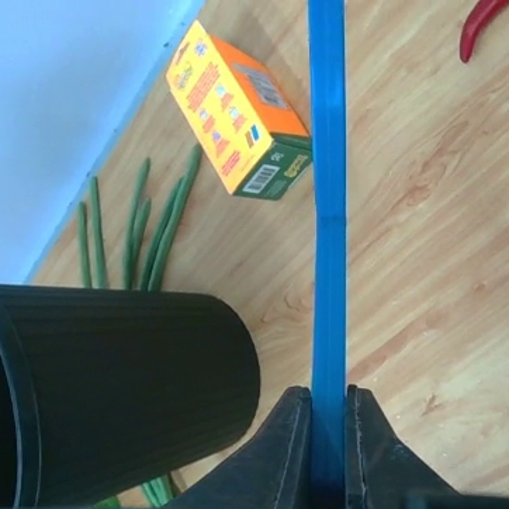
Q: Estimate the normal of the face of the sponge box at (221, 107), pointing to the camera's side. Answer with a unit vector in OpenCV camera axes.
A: (-0.70, -0.02, -0.71)
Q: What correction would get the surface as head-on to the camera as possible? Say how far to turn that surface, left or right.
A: turn it right by 48 degrees
